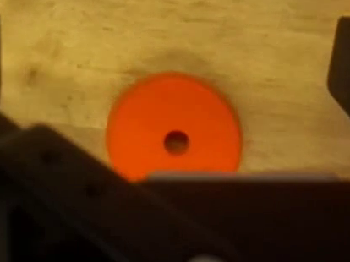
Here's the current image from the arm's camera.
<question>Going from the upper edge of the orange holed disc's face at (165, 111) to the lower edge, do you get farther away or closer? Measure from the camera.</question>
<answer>Farther away</answer>
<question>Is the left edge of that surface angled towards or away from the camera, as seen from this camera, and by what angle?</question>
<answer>3° towards the camera</answer>
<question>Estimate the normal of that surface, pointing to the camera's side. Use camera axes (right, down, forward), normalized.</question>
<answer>x=0.07, y=0.21, z=-0.98</answer>
